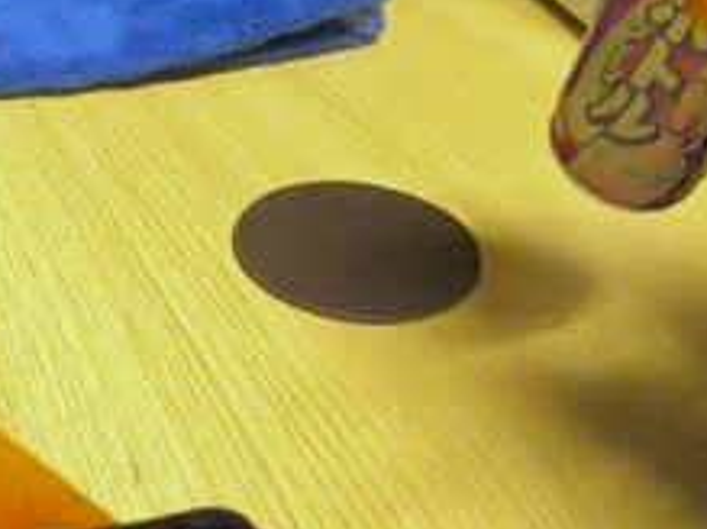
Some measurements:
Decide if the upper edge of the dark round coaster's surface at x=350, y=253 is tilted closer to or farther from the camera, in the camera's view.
farther

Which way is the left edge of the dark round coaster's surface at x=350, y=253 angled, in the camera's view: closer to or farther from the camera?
closer

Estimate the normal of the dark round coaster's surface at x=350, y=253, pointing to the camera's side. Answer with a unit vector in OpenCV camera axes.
[0.26, -0.78, -0.57]

